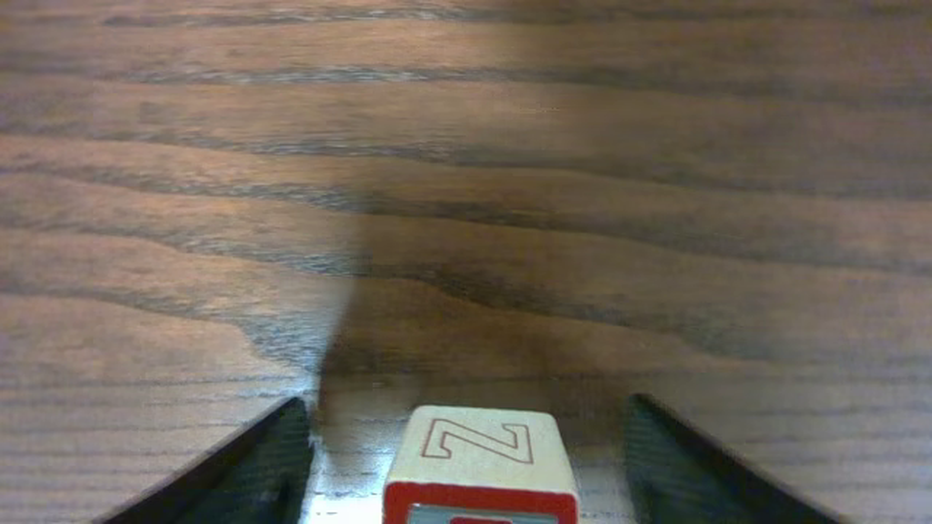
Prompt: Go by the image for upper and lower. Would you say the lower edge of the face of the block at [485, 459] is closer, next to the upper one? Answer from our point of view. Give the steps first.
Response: Normal (right, down, forward): (0.03, -0.99, -0.16)
Result: Yes

